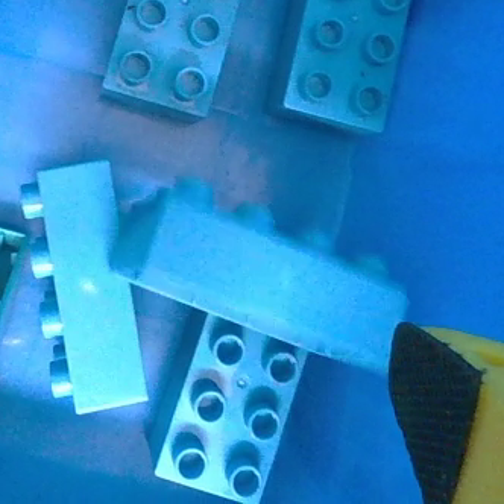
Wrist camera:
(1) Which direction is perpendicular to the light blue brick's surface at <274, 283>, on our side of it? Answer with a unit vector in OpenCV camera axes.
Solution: [0.27, 0.14, -0.95]
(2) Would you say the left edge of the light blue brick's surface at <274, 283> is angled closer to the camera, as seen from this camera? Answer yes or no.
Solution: Yes.
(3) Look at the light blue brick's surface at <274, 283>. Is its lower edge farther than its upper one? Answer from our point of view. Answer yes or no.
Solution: Yes.
